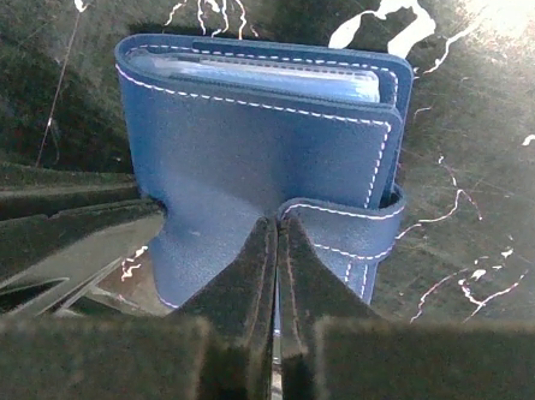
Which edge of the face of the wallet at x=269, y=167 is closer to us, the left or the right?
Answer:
right
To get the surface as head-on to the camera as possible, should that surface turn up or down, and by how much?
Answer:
turn it up by 42°
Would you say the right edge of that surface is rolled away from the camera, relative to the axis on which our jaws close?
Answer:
nope
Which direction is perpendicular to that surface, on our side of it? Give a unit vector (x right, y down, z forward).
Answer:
[-0.23, 0.70, -0.68]
